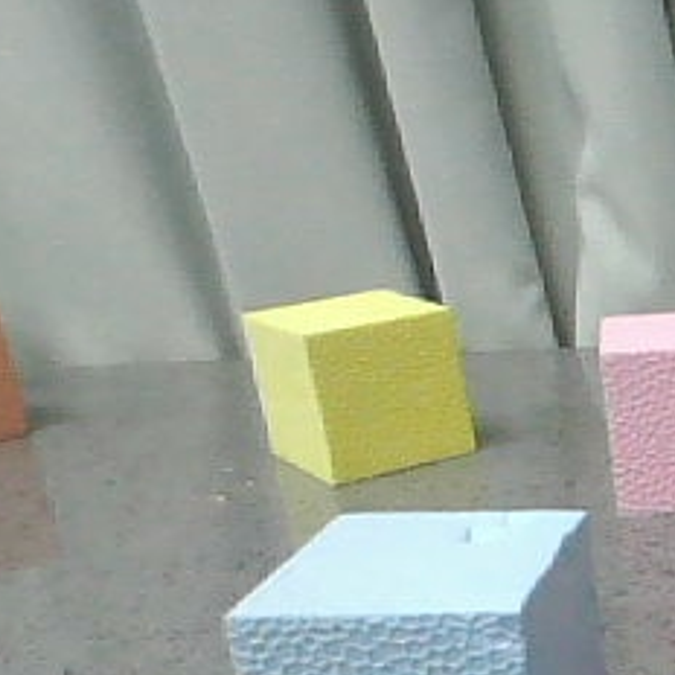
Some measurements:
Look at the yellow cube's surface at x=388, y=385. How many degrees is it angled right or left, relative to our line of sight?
23° right

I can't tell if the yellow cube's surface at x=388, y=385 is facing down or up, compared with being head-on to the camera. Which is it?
down

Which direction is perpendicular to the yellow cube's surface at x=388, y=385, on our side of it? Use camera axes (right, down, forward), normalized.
[0.36, 0.12, -0.93]

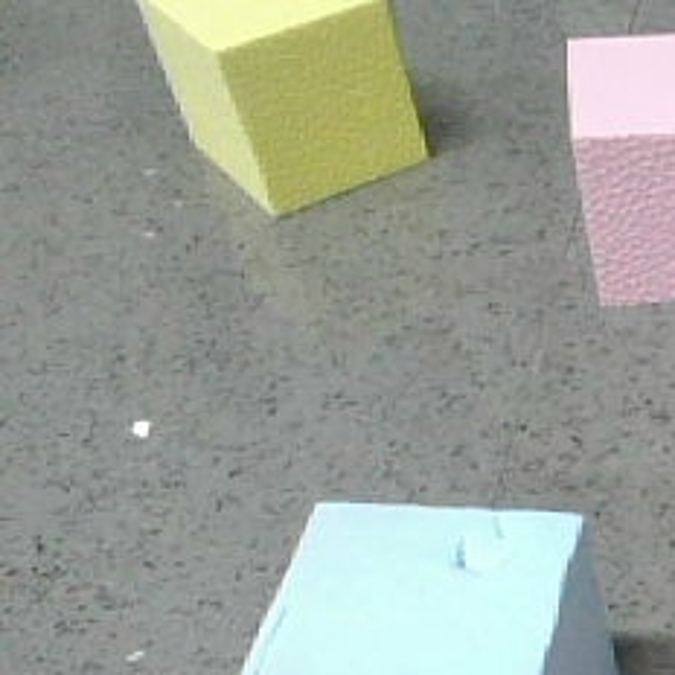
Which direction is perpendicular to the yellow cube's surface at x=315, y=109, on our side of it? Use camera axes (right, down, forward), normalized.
[0.42, 0.44, -0.80]

